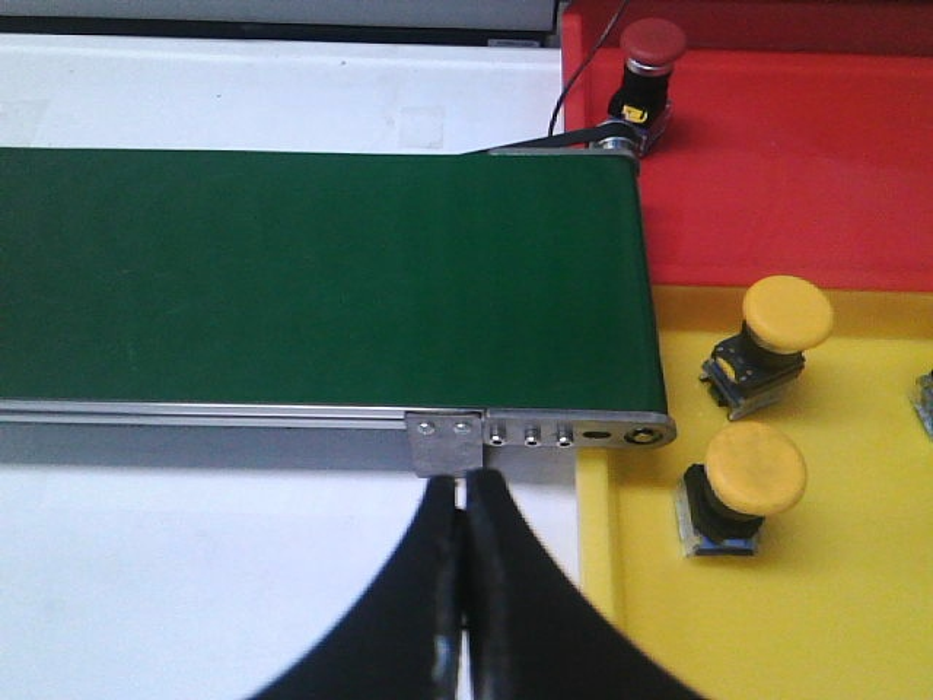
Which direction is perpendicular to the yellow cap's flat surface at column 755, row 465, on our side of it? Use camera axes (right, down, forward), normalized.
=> x=-0.02, y=-0.51, z=-0.86
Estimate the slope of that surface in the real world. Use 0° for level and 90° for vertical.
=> 1°
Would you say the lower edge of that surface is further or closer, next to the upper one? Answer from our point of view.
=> Closer
